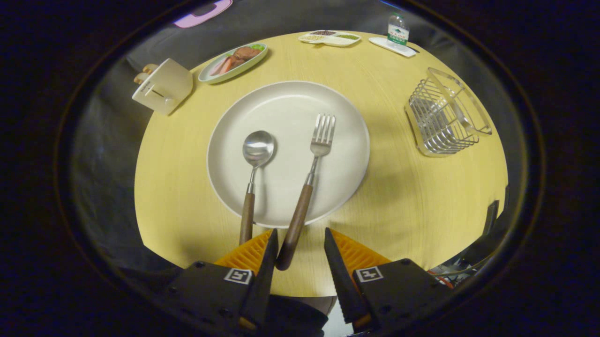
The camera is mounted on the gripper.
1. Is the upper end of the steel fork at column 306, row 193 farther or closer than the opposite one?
farther
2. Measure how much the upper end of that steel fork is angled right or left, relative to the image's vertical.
17° right
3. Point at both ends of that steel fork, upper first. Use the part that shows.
column 329, row 115 and column 281, row 270
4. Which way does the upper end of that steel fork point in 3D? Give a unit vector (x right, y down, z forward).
[0.26, -0.87, 0.42]
